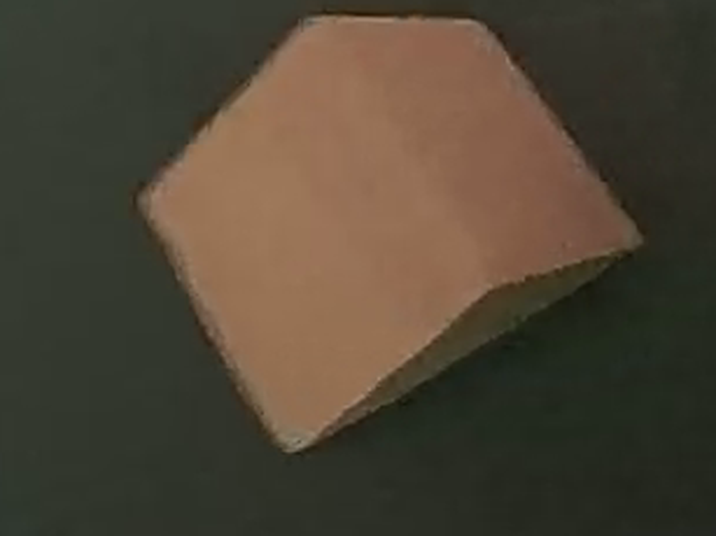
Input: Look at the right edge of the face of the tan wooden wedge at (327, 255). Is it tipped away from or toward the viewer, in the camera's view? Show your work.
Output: Normal (right, down, forward): x=-0.61, y=0.14, z=-0.78
Result: Toward.
